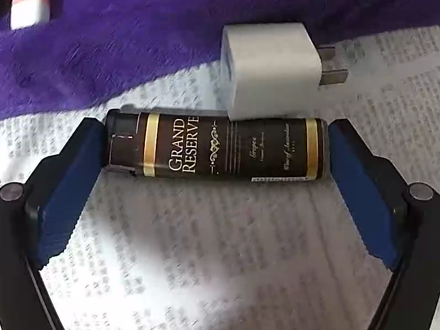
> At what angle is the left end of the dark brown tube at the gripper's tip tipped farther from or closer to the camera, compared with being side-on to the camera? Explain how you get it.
Ends: left (103, 140); right (327, 149)
Axis, right to left (right, down, forward): x=-1.00, y=-0.04, z=-0.01
Result: 0°
